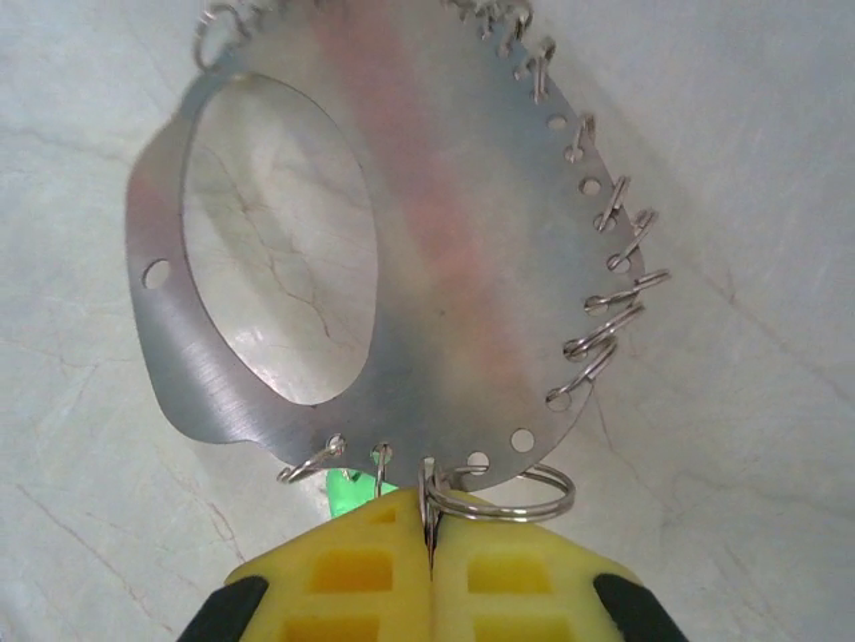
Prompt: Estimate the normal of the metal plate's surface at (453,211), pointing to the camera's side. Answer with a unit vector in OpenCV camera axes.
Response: x=-0.29, y=-0.09, z=-0.95

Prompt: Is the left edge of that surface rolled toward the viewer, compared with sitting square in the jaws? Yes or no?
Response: no

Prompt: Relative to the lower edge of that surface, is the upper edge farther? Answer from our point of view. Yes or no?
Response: yes

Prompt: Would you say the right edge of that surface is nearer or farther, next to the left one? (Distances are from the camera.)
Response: nearer

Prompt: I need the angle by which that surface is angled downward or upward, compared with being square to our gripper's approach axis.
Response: 32 deg upward

